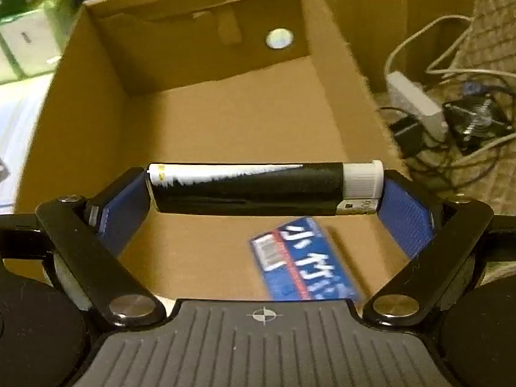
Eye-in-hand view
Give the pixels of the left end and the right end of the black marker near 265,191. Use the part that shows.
147,188 and 384,188
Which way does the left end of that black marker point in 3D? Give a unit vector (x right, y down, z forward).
x=-1.00, y=0.00, z=0.05
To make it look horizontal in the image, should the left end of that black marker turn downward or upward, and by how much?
0°
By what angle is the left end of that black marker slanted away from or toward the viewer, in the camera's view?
2° away
